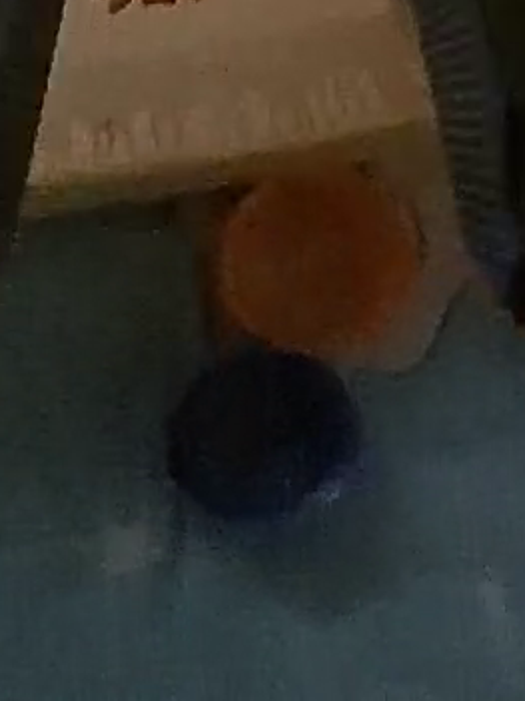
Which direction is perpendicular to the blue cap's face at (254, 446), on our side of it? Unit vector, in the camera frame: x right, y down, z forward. x=0.04, y=0.07, z=-1.00
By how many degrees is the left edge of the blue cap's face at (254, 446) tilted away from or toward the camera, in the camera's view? Toward by 2°.
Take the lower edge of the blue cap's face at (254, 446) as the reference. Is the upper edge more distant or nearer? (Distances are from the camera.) Nearer.
